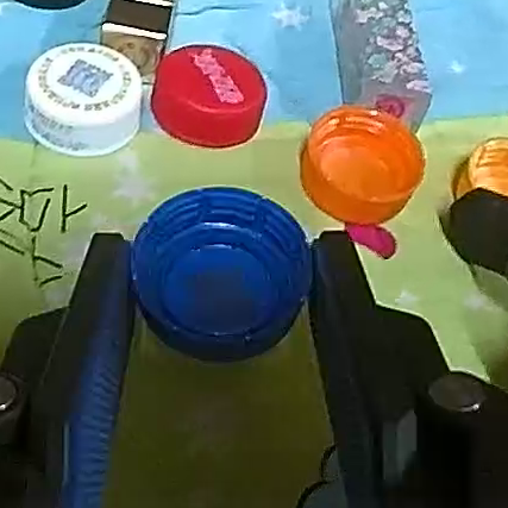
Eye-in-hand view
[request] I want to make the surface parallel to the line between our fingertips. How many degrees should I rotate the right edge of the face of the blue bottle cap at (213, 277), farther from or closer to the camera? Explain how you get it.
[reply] Normal (right, down, forward): [0.17, -0.24, -0.96]
Line between the fingertips: [1.00, 0.00, 0.05]
Result: turn it closer to the camera by 7°
